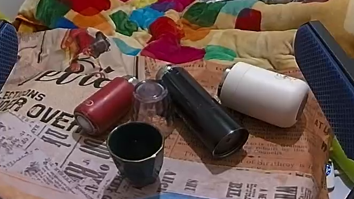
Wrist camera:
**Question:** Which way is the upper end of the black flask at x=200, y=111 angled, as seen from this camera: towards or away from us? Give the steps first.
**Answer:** Ends: upper x=167, y=67; lower x=235, y=153
Axis, lower to upper (right, down, forward): (-0.43, -0.63, 0.64)
Result: away

